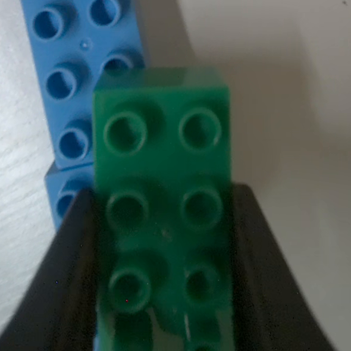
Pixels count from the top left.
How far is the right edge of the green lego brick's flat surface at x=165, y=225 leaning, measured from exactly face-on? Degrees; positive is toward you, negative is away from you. -2
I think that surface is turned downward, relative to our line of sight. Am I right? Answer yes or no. Yes
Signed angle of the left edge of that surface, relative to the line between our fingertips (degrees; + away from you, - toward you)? 0
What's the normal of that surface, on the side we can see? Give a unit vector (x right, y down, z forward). x=0.06, y=0.38, z=-0.92
